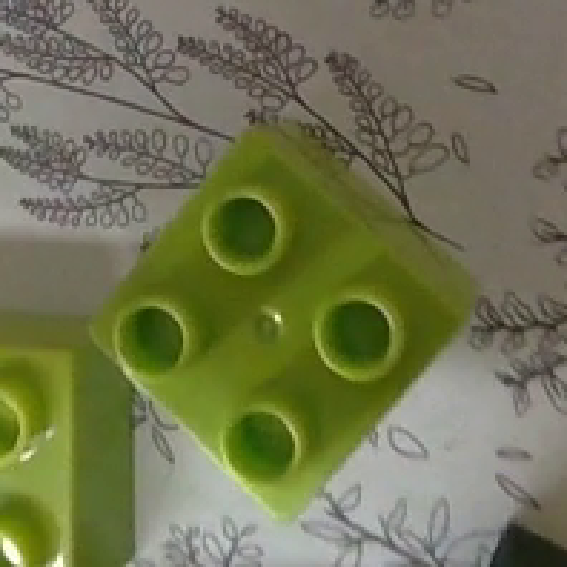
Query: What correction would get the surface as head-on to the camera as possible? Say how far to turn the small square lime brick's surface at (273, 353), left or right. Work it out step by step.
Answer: Normal (right, down, forward): [-0.27, 0.14, -0.95]
Result: Turn it 16° right.
